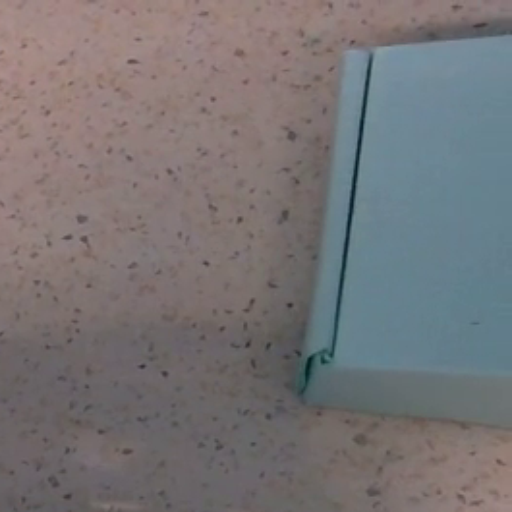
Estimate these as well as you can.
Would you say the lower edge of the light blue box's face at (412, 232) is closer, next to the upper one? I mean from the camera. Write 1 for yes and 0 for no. 1
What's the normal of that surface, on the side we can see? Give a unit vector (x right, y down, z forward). (0.00, -0.44, -0.90)
